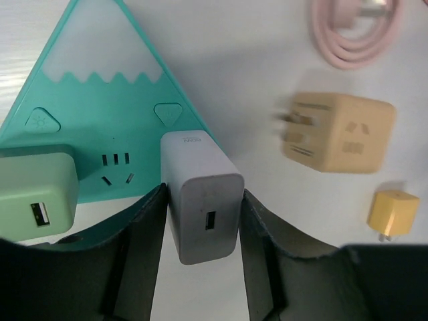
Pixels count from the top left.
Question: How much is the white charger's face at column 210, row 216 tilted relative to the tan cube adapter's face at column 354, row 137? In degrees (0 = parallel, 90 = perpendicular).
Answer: 10°

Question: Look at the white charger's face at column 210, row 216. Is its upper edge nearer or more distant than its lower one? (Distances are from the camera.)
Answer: nearer

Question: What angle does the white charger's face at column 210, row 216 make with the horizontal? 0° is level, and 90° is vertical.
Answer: 9°

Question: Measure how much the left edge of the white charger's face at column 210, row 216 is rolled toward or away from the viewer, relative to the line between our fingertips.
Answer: toward by 16°

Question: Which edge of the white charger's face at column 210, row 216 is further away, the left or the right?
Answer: right

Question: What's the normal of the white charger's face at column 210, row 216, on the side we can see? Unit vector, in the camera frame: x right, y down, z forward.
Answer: (0.27, 0.41, -0.87)

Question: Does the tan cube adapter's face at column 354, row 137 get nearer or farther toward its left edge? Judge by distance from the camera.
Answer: nearer

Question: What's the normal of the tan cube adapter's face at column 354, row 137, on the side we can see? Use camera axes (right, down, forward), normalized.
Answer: (0.30, 0.25, -0.92)

